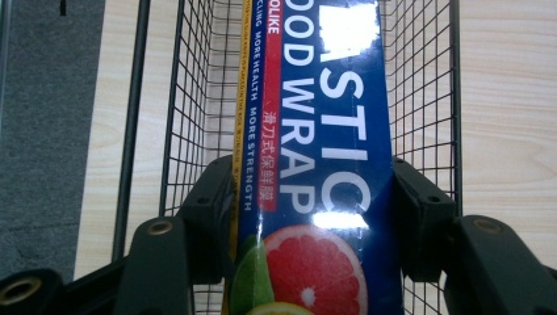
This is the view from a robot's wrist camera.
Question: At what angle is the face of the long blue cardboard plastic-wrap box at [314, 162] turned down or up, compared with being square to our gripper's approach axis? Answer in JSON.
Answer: {"direction": "up", "degrees": 33}

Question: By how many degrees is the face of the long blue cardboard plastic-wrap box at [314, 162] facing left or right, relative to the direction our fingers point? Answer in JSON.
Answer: {"direction": "right", "degrees": 6}

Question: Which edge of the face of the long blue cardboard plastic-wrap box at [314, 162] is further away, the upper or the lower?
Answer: the upper edge

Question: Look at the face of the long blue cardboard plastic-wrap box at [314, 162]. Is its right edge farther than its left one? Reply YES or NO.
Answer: YES

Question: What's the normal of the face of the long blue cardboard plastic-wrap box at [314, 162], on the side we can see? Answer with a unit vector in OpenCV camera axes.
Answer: (0.08, -0.26, -0.96)

